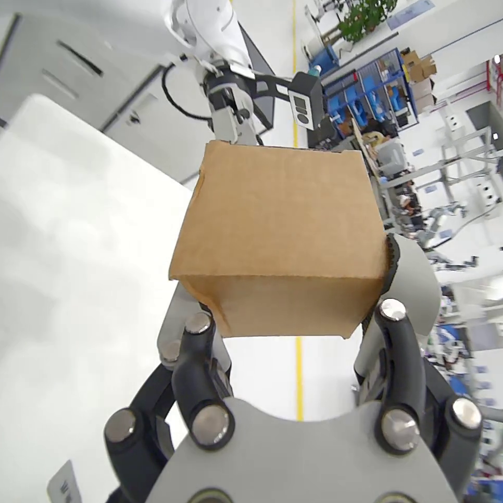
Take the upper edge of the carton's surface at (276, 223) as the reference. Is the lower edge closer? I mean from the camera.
yes

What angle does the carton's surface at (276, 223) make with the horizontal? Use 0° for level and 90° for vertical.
54 degrees

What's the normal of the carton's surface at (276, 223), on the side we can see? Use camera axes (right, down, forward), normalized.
[-0.10, -0.56, -0.82]

